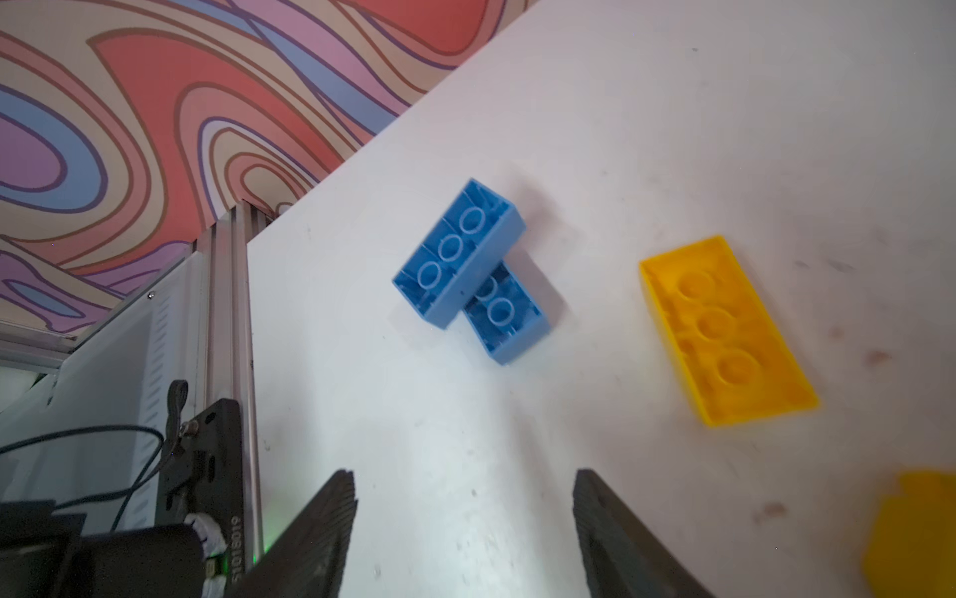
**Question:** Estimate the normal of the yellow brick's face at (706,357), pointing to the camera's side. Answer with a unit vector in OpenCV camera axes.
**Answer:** x=-0.37, y=-0.37, z=-0.85

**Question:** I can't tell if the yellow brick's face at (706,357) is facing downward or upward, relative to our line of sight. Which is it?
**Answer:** Upward.

